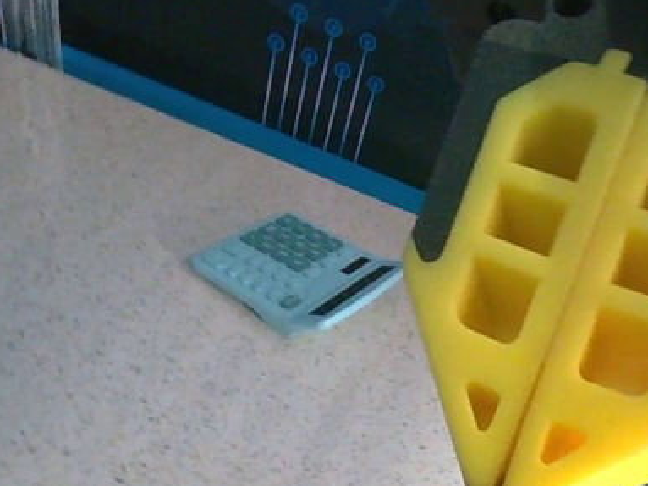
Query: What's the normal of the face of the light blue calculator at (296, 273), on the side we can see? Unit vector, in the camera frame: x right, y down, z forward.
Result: x=0.07, y=-0.83, z=-0.55
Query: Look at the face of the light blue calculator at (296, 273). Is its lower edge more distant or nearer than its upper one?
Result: nearer
